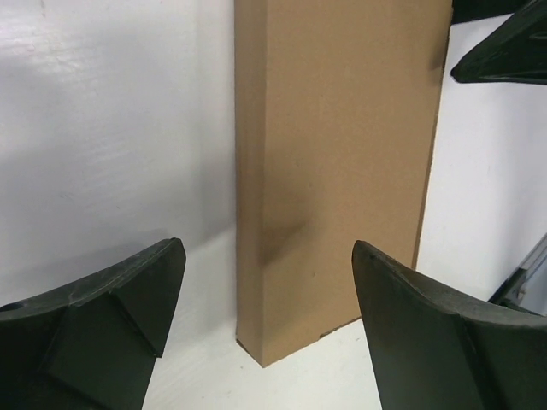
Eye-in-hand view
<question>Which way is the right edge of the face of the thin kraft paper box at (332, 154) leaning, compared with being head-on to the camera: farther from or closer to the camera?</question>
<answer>Farther.</answer>
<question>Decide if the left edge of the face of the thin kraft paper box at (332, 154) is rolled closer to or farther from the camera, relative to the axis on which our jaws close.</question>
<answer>Closer.</answer>
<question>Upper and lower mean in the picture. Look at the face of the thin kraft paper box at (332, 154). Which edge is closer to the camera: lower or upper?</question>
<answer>Upper.</answer>
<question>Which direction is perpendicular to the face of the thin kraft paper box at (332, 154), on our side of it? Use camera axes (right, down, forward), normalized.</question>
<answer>[0.57, 0.23, -0.79]</answer>
